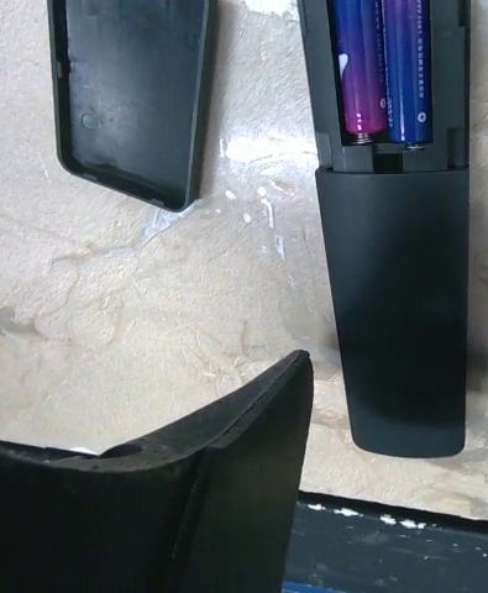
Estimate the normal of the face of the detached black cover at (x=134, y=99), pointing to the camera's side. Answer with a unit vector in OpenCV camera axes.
x=-0.46, y=0.46, z=-0.76
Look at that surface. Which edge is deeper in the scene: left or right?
The left edge
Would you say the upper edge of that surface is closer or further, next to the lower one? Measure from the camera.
Closer
